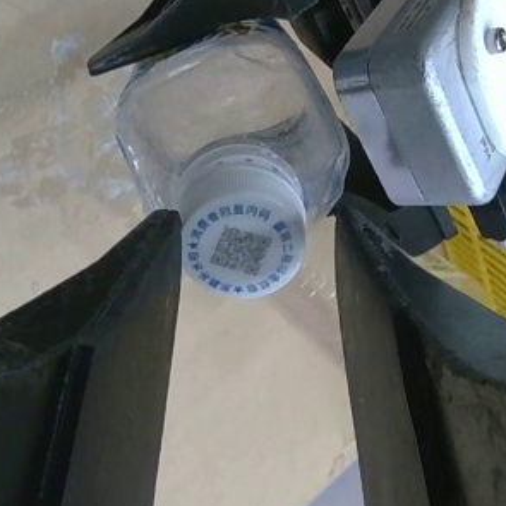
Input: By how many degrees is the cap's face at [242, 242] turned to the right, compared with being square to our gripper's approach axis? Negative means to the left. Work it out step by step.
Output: Normal (right, down, forward): (0.06, 0.51, -0.86)
Fingers: (0.01, -0.86, 0.51)
Result: 5
